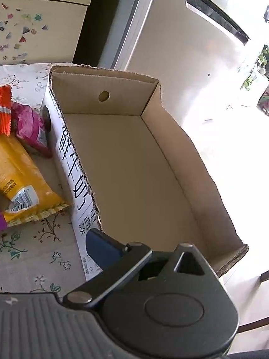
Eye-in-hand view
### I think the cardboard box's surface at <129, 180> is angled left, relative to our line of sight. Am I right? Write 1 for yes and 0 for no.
0

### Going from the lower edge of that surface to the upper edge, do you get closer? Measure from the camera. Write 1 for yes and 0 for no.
0

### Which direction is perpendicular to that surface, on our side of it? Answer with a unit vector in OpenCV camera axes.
x=0.48, y=-0.52, z=-0.71

